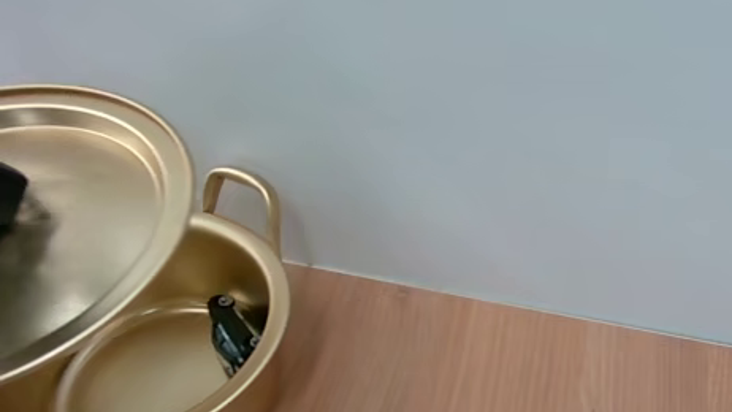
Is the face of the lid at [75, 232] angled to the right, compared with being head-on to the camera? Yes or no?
No.
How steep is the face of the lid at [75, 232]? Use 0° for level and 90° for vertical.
5 deg.
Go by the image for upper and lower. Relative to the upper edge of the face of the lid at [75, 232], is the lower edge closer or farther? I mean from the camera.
Closer.
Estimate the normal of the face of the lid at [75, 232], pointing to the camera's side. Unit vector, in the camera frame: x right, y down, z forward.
[-0.13, -0.70, -0.70]
